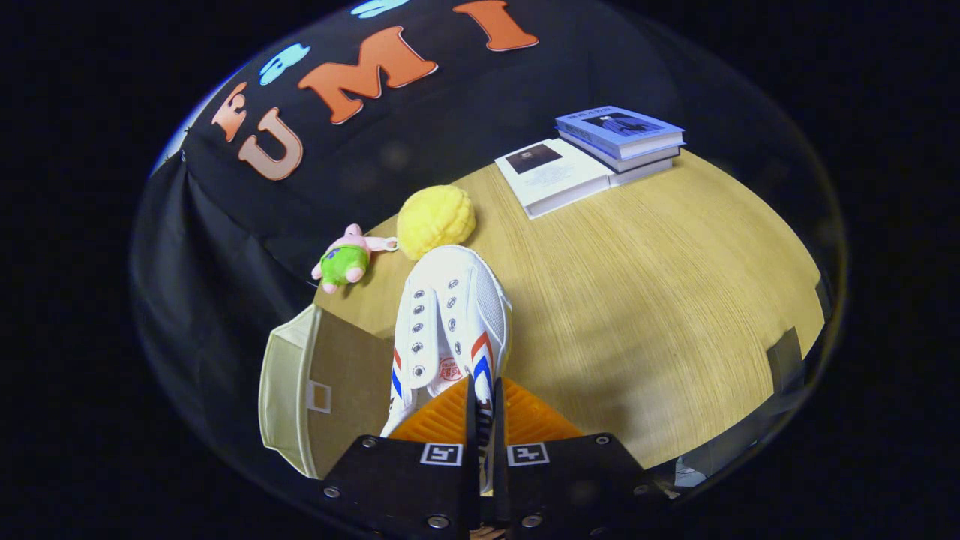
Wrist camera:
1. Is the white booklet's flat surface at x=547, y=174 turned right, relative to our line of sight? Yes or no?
No
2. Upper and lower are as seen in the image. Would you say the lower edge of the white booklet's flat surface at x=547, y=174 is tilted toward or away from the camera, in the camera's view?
Toward
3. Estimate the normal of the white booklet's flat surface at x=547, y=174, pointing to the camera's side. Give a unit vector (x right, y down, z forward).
[-0.47, -0.55, -0.69]
